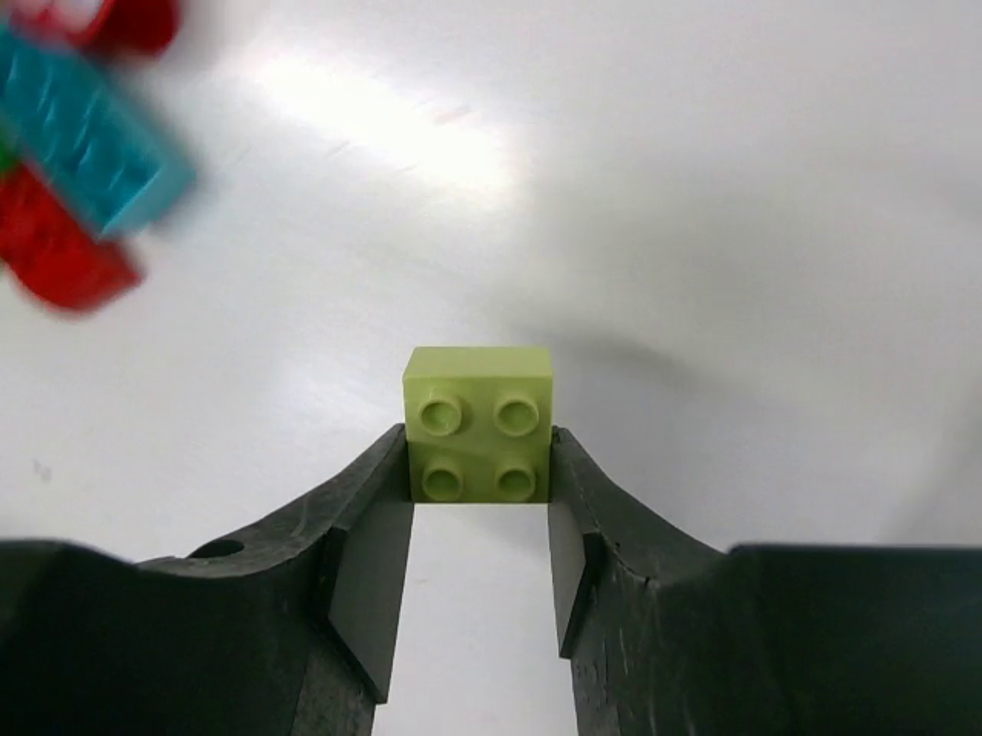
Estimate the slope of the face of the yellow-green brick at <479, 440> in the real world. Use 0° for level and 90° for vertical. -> 8°
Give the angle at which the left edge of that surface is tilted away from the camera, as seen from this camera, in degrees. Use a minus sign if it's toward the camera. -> 1
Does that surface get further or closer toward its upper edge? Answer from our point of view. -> Closer
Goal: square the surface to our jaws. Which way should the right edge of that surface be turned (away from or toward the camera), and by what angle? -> Turn it toward the camera by 1°
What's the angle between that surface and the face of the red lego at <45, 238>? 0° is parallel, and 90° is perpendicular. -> 3°
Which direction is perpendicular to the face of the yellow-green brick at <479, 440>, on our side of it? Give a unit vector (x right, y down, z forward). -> [0.00, 0.36, -0.93]
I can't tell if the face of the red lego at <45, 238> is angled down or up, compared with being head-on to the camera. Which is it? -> Down
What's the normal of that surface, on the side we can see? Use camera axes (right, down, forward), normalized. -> [-0.02, 0.31, -0.95]
